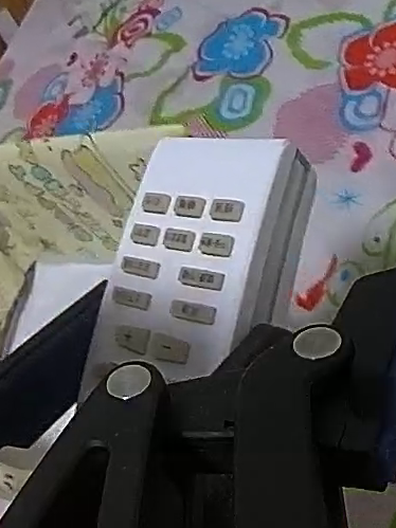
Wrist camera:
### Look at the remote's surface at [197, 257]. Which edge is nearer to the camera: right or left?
Right

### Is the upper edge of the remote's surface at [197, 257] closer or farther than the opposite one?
Farther

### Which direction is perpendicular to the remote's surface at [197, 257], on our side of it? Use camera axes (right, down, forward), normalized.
[-0.56, -0.39, -0.73]

